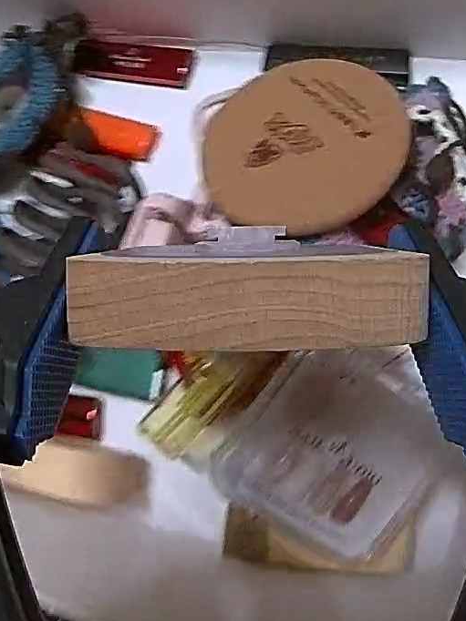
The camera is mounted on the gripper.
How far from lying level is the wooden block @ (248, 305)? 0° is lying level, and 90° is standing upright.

6°

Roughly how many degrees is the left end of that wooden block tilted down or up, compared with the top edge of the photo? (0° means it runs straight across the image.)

0°

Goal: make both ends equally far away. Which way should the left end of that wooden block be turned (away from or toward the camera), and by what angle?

Turn it toward the camera by 6°

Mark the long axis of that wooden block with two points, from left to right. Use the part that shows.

(66, 299) and (430, 296)

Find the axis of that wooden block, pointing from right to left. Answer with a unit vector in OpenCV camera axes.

x=-0.99, y=0.00, z=0.13

